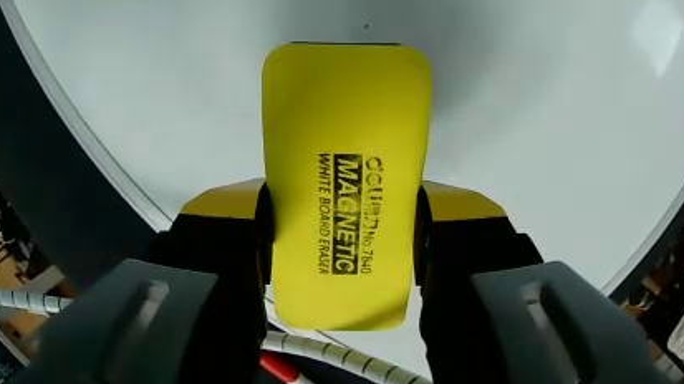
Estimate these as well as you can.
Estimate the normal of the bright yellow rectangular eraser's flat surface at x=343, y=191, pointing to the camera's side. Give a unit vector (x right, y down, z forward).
(0.00, 0.40, -0.92)

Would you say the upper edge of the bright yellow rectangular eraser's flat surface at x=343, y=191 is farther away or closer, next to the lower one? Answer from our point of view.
closer

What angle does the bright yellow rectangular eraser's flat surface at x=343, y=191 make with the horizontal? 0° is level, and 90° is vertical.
3 deg

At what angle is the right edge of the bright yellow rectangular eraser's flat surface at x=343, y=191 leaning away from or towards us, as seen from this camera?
0 deg

